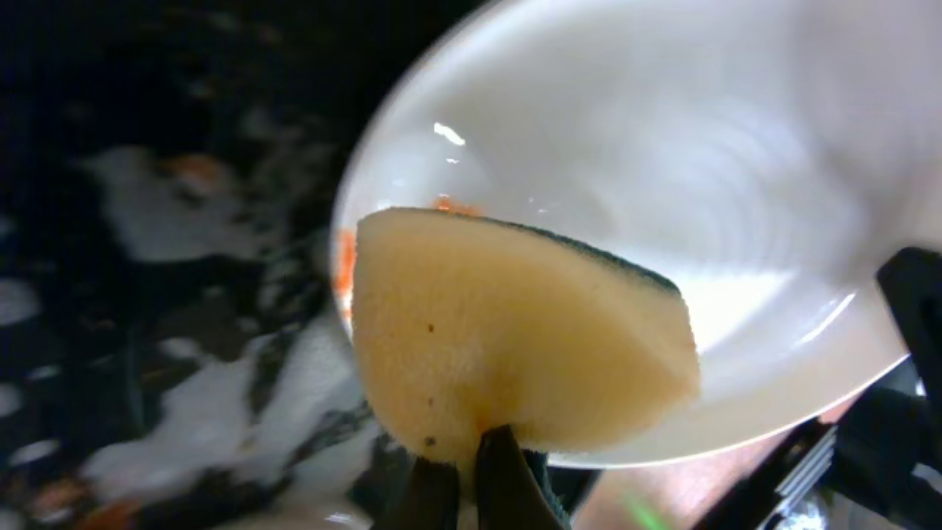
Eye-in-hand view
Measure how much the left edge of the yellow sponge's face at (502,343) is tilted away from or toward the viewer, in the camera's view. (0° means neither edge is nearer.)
7° toward the viewer
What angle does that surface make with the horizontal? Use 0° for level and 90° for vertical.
35°
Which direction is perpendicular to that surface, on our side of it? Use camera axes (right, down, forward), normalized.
x=0.06, y=-0.02, z=-1.00
